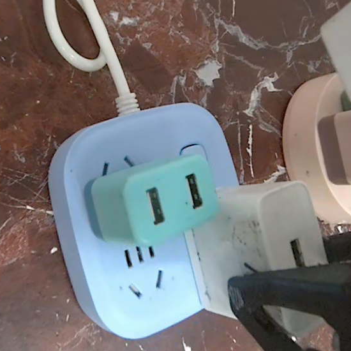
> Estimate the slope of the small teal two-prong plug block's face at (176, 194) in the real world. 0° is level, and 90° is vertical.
3 degrees
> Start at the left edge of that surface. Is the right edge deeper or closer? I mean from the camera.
deeper
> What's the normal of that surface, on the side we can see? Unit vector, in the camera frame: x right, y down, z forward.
(0.50, -0.07, -0.86)
